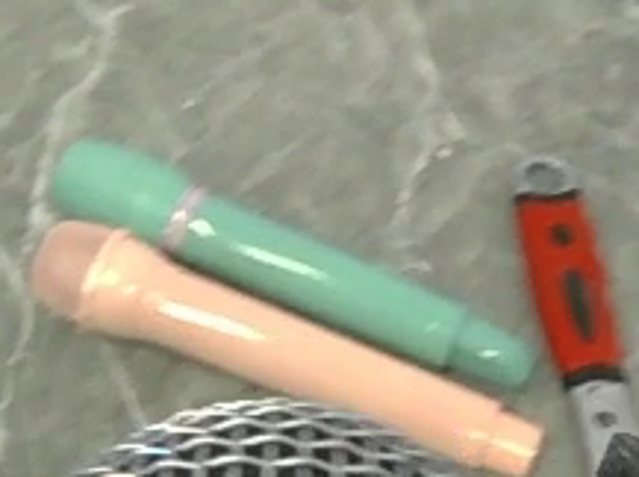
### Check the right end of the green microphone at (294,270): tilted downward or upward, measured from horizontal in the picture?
downward

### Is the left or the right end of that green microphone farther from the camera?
the left end

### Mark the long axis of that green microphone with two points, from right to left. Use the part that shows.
(528,377) and (58,162)

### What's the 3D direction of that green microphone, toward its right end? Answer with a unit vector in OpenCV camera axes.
[0.90, 0.41, -0.13]

